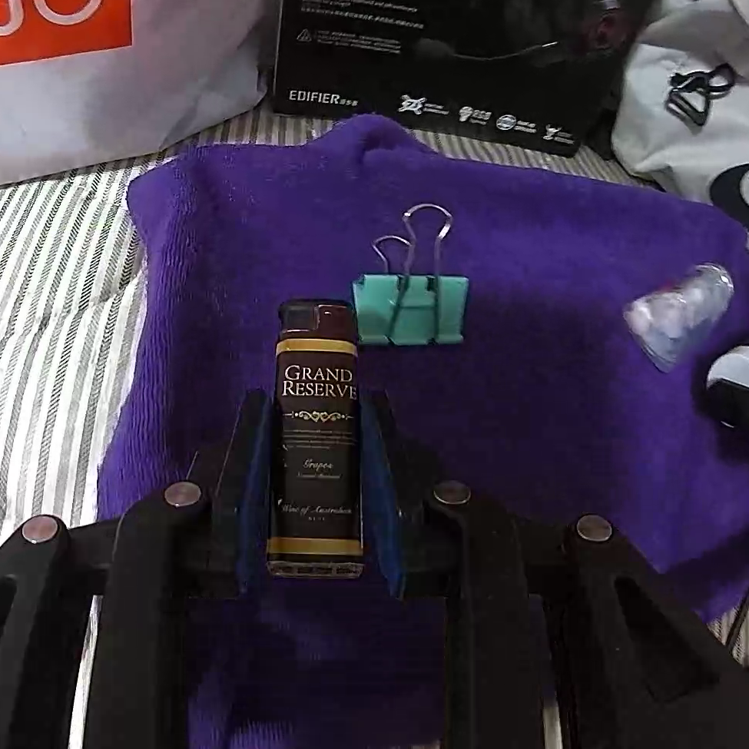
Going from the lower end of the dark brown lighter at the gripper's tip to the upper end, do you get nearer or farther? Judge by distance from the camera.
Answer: Farther.
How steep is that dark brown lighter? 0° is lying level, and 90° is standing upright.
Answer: 2 degrees.
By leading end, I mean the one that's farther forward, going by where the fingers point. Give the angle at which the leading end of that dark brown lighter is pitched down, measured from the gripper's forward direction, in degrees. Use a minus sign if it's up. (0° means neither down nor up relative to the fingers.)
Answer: -40
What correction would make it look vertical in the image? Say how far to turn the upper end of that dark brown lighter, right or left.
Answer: 0 degrees.
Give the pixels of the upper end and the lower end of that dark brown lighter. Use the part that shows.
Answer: <315, 299> and <317, 578>
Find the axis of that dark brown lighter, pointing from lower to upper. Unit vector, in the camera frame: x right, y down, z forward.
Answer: (-0.07, -0.92, 0.39)
